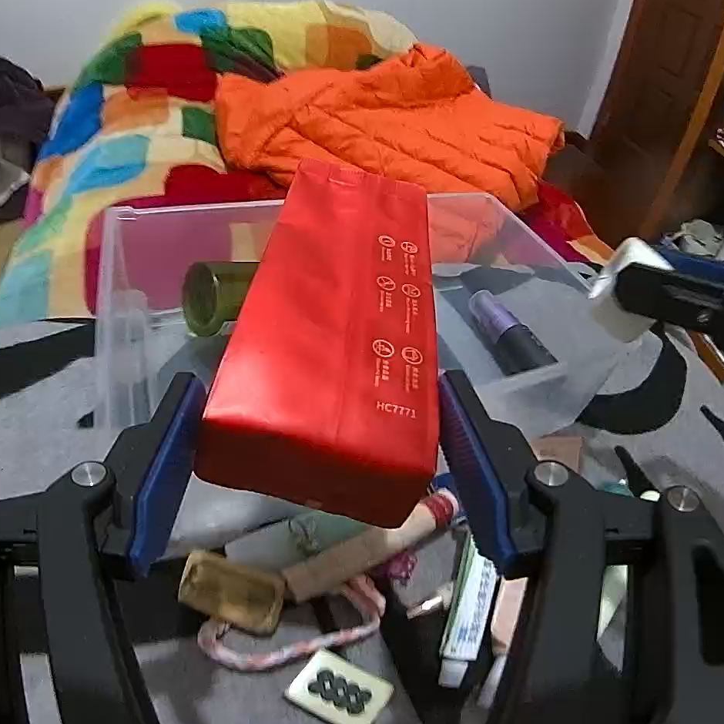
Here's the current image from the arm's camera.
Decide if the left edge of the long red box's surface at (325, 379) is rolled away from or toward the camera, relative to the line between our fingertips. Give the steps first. Normal (right, down, forward): x=0.29, y=-0.49, z=-0.82
Line between the fingertips: x=1.00, y=-0.01, z=0.10
Result: Toward the camera.
